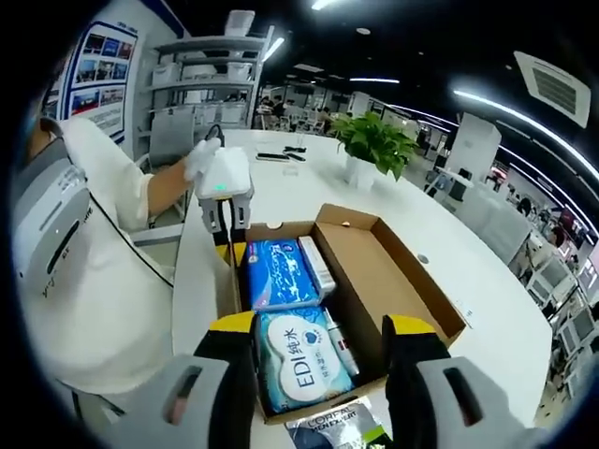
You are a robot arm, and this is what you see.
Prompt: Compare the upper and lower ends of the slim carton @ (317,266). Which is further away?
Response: The upper end

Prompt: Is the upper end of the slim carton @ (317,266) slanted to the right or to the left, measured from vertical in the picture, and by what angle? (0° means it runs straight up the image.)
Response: To the left by 25°

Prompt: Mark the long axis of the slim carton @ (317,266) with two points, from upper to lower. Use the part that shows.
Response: (302,235) and (331,296)

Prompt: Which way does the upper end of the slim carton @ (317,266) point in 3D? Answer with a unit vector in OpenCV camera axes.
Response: (-0.28, -0.60, 0.75)

